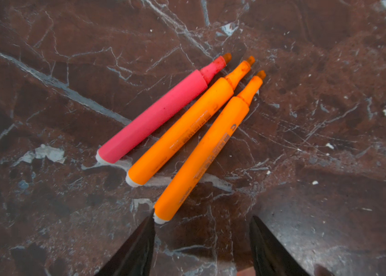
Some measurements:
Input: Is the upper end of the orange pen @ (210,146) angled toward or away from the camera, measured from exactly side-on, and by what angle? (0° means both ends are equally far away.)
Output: Toward by 1°.
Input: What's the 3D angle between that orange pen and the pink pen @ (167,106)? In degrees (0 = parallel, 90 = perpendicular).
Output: 16°.
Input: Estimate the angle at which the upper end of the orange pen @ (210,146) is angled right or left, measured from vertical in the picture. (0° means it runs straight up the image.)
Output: Right by 36°.
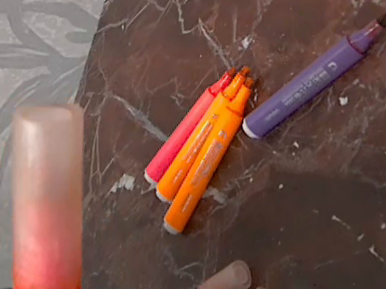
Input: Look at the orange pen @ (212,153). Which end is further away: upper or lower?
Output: Lower.
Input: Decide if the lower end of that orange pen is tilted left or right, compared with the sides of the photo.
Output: Left.
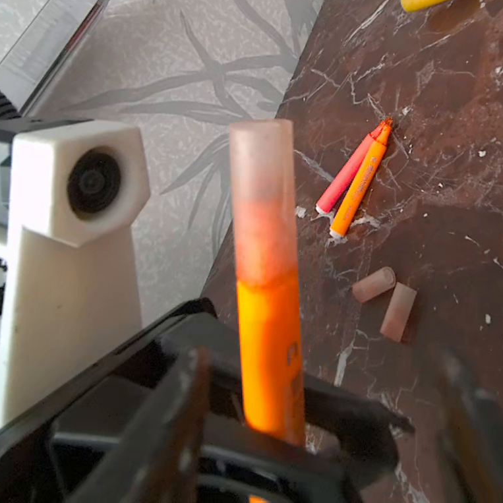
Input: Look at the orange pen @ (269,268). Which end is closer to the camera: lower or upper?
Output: Upper.
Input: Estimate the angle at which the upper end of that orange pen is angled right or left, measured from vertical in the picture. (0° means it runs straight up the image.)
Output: Left by 2°.
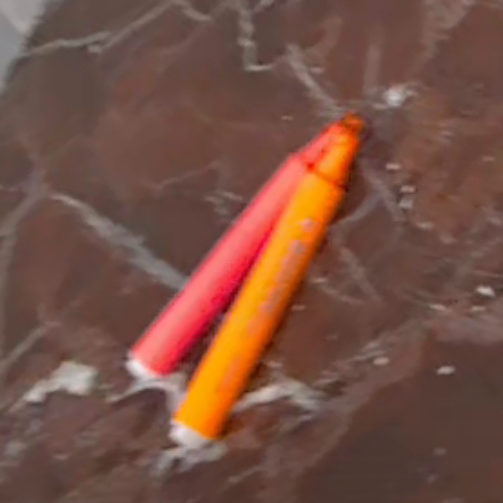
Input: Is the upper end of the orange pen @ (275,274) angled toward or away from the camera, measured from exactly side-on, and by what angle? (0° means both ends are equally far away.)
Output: Away by 5°.
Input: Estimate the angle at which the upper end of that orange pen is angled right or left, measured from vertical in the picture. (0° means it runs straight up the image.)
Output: Right by 28°.
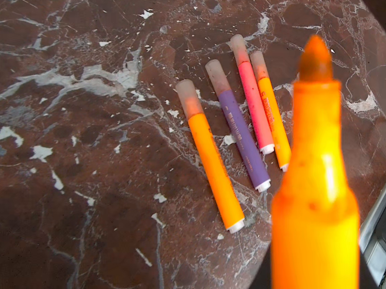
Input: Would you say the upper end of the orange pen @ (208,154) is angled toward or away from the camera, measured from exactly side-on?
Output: Away.
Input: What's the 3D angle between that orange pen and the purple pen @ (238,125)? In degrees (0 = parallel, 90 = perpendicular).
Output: 1°.
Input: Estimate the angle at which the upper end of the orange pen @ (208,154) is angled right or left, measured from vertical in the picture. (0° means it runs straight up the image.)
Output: Left by 20°.
